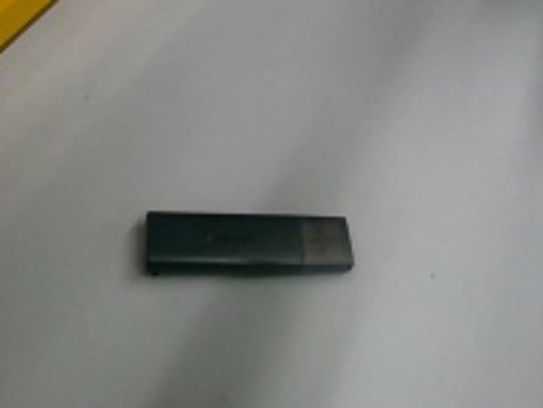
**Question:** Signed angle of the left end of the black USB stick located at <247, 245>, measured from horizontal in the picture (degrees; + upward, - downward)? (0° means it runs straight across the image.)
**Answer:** 2

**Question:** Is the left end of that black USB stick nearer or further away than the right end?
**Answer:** nearer

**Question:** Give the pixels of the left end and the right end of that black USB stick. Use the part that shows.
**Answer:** <143, 241> and <352, 249>

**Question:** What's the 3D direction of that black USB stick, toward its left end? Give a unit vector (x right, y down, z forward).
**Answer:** x=-0.97, y=-0.04, z=-0.22

